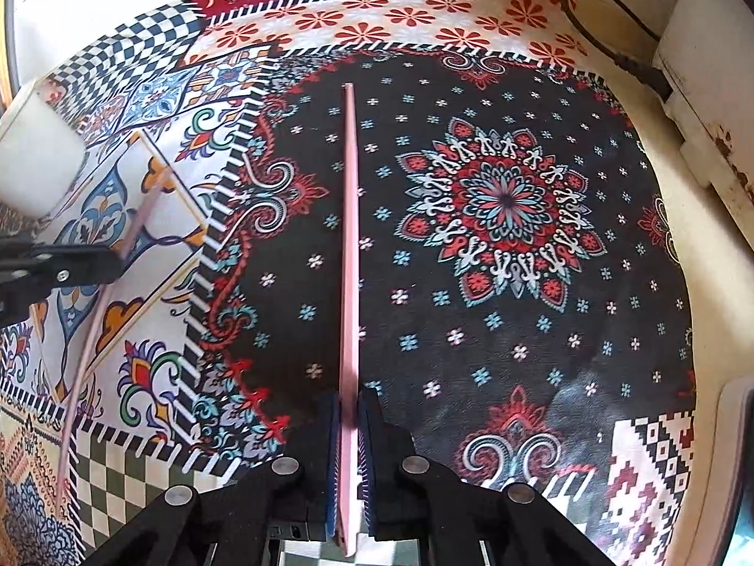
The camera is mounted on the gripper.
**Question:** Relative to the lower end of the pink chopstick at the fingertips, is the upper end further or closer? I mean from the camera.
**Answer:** further

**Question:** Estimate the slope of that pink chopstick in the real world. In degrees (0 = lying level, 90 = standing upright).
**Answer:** 2°

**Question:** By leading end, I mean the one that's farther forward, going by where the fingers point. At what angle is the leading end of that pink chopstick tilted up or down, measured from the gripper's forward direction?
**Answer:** 59° up

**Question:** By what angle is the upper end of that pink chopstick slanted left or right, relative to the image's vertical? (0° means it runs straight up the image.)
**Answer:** 0°

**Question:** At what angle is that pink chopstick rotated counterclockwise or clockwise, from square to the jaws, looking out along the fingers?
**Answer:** 1° clockwise

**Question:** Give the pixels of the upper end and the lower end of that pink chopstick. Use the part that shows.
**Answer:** [350, 83] and [347, 555]

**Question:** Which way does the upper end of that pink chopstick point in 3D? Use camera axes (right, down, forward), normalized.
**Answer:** (-0.02, -0.93, 0.37)

